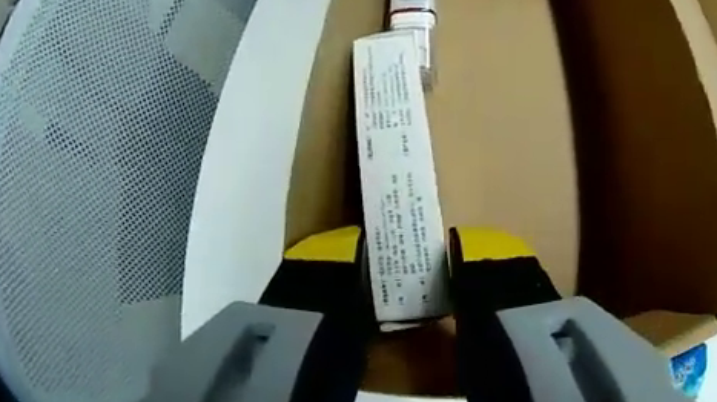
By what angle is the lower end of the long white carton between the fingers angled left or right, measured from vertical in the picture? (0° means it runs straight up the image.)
6 degrees right
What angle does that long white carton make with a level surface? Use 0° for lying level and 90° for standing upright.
0 degrees
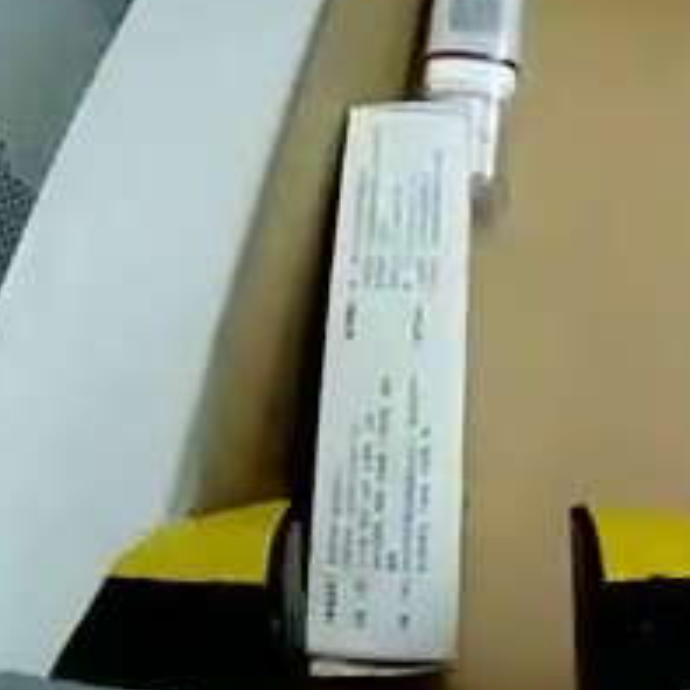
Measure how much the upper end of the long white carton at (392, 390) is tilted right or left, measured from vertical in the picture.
3 degrees right
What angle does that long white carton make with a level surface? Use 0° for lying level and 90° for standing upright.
0 degrees
